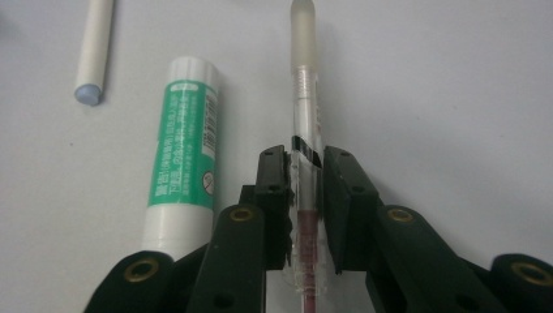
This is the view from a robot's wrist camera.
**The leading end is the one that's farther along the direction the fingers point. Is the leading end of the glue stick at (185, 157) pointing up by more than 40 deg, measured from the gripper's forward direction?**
yep

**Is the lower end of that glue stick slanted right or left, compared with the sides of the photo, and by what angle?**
left by 5 deg

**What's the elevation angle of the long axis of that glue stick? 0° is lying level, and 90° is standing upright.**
0 deg

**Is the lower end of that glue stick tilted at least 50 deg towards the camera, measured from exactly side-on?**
nope

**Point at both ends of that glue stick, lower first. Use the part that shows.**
(177, 258) and (195, 57)

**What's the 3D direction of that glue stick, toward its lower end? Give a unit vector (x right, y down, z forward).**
[0.05, 0.91, -0.40]

